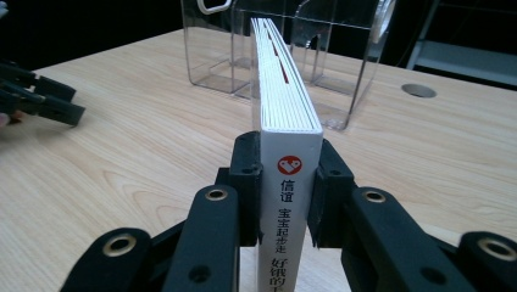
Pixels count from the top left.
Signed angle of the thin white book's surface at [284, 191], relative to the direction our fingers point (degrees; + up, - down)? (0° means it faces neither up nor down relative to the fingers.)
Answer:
-11
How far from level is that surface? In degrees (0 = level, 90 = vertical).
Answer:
81 degrees
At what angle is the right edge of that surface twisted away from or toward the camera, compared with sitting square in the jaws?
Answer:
2 degrees away
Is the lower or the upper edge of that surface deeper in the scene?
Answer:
lower
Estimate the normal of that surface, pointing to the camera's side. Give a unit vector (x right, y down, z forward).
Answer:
(0.04, 0.48, -0.88)
